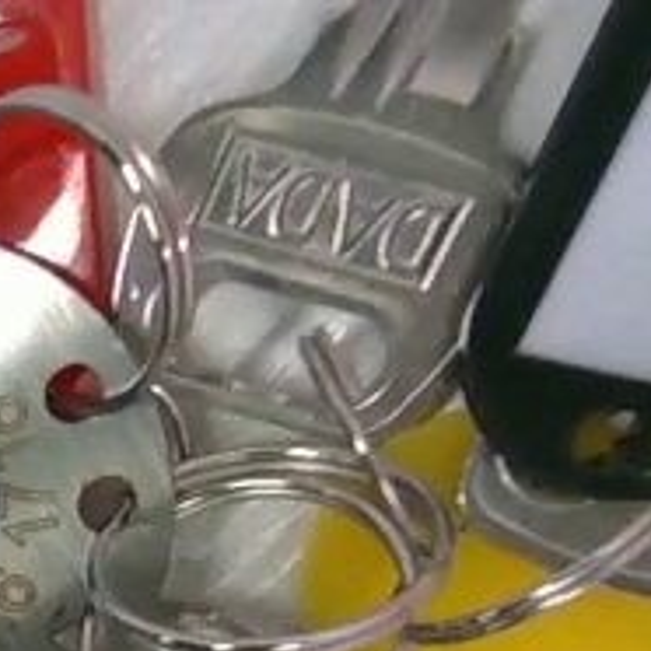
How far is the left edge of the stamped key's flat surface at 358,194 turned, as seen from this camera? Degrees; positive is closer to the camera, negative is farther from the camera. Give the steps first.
Normal (right, down, forward): [0.01, 0.01, -1.00]
Result: 1
